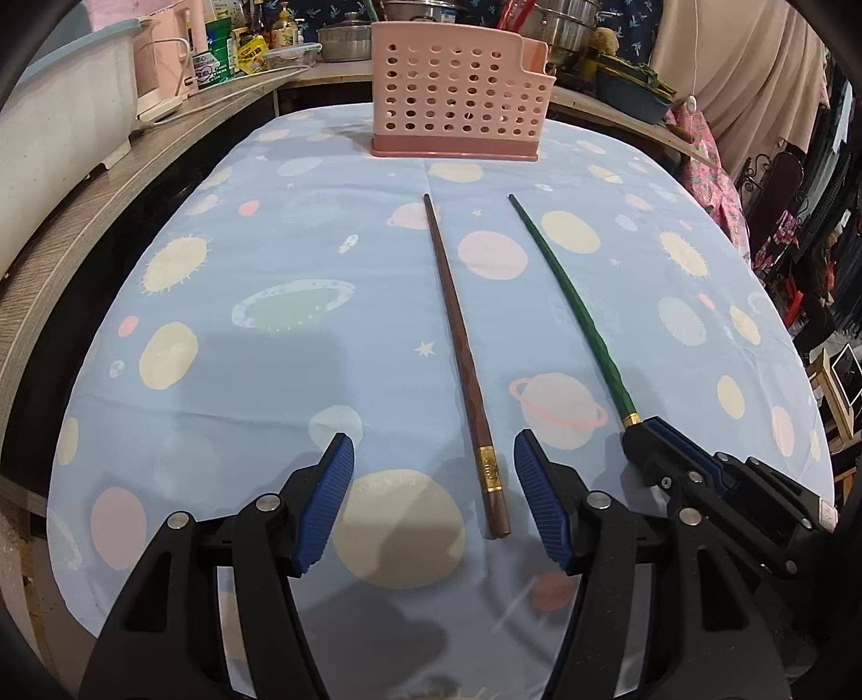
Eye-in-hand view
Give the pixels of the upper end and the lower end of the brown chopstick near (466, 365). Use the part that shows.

(425, 194) and (500, 537)

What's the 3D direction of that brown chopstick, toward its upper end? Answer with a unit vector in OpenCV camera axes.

x=-0.13, y=-0.83, z=0.55

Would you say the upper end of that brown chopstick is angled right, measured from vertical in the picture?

No.

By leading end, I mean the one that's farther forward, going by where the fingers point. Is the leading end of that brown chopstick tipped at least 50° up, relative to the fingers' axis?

No.

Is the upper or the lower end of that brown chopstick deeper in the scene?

The upper end.

